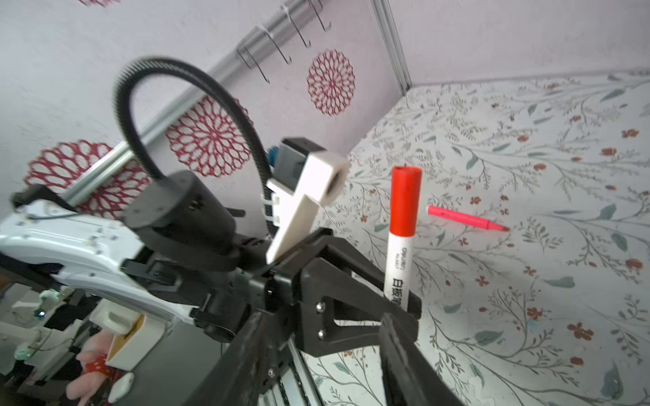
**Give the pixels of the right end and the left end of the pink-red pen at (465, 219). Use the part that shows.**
(509, 230) and (427, 209)

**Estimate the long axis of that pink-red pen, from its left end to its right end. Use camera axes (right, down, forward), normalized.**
x=0.63, y=0.21, z=-0.75

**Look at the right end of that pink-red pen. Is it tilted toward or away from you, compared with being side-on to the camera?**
toward me

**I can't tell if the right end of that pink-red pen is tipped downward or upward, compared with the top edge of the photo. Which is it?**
downward

